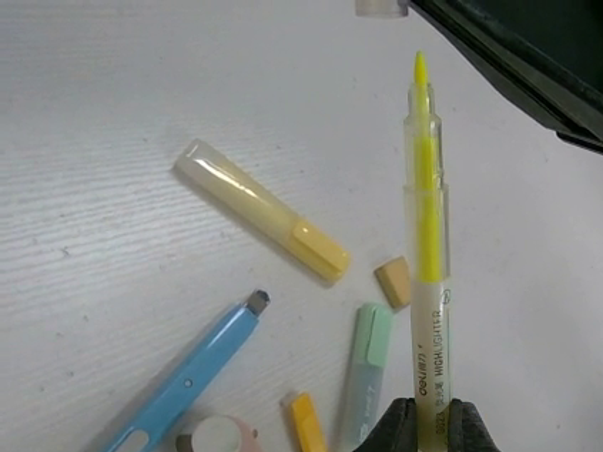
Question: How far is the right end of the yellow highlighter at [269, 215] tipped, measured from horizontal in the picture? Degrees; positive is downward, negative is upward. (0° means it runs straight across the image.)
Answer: 37

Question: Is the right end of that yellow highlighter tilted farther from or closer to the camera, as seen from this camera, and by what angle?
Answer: 7° farther

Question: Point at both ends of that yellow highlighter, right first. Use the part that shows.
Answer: [344, 272] and [184, 150]

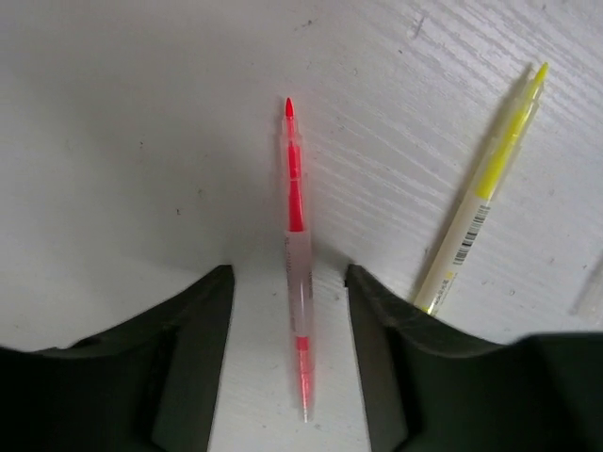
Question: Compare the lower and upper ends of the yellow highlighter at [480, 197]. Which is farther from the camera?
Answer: lower

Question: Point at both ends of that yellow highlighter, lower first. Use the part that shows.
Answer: [424, 311] and [545, 63]

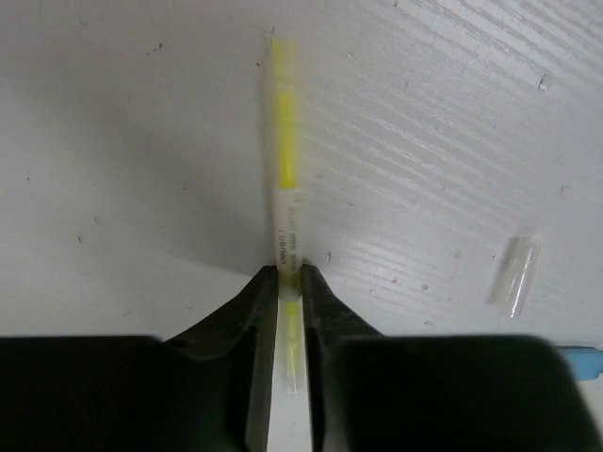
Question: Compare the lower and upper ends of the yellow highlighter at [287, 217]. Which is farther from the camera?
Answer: lower

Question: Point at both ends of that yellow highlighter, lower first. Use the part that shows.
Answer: [294, 391] and [280, 38]

